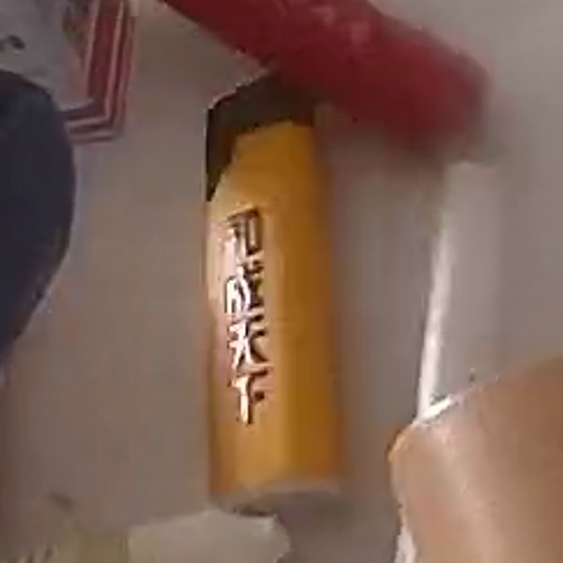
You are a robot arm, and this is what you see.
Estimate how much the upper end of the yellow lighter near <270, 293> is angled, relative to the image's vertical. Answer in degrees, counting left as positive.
1
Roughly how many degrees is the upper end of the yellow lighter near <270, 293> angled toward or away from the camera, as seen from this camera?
28° away.
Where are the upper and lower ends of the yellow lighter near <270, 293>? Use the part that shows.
<270, 75> and <277, 509>
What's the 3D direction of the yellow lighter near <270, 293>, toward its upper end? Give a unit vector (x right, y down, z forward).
(0.00, -0.88, 0.47)
